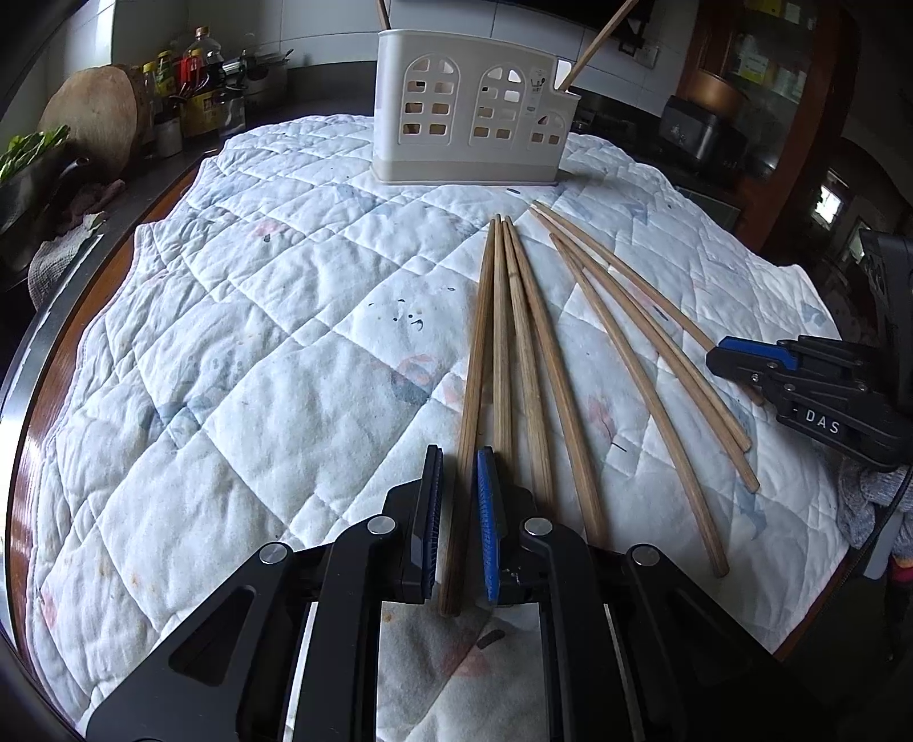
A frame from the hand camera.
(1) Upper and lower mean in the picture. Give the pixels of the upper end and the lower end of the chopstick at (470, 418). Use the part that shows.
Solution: (492, 218) and (445, 616)
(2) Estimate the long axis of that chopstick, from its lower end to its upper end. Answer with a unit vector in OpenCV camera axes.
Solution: (0.12, -0.78, 0.61)
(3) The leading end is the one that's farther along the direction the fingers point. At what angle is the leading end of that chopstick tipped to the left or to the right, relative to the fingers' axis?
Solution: To the right by 8°.
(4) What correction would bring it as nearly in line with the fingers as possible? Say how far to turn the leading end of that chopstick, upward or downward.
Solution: Turn it downward by 36°.
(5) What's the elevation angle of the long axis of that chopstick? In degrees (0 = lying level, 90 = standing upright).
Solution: 1°.
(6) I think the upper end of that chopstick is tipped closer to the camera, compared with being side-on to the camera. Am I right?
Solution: Nope.
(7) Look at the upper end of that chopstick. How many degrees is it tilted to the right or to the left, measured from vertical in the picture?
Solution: To the right by 7°.
